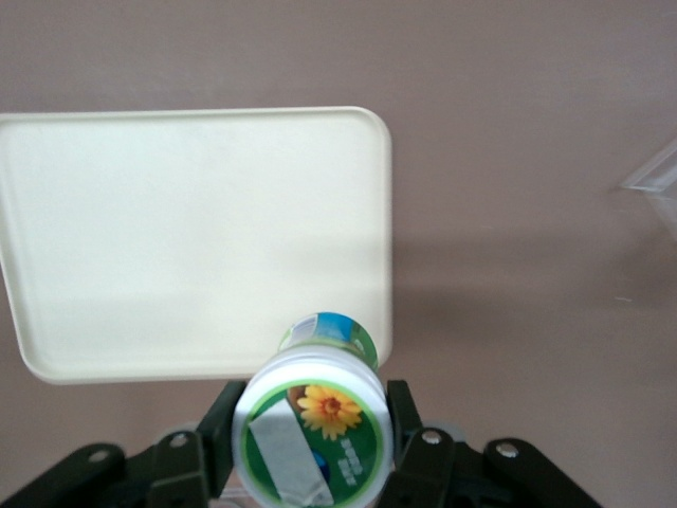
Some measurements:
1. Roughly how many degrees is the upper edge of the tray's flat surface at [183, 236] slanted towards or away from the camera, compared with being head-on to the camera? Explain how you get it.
Normal (right, down, forward): [0.02, 0.23, -0.97]
Result: Towards by 12°
